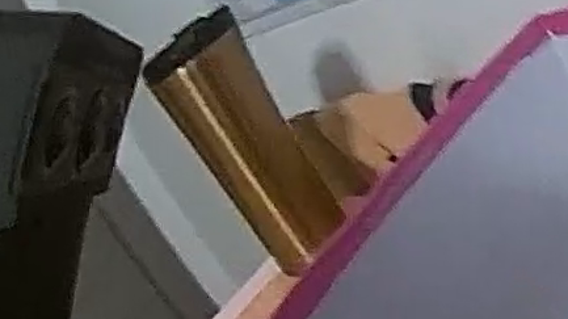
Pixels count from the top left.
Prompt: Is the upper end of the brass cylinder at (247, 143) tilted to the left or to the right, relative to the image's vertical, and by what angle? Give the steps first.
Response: Ends: upper (179, 32); lower (322, 251)
Result: 33 deg left.

